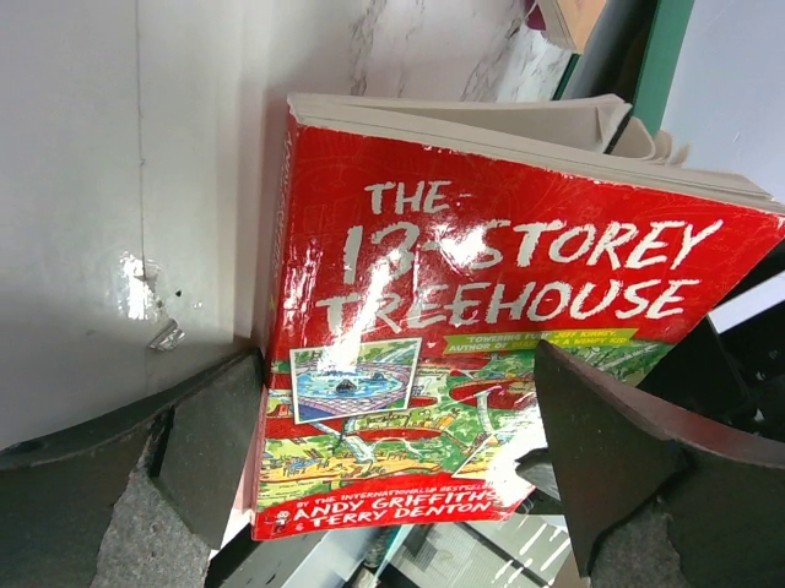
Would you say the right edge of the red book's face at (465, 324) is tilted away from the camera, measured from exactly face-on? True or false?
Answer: True.
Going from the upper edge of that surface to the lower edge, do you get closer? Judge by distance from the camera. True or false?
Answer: False.
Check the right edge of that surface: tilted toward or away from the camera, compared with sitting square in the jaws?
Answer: Away from the camera.
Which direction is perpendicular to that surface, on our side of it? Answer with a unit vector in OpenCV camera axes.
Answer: [0.14, 0.67, -0.73]
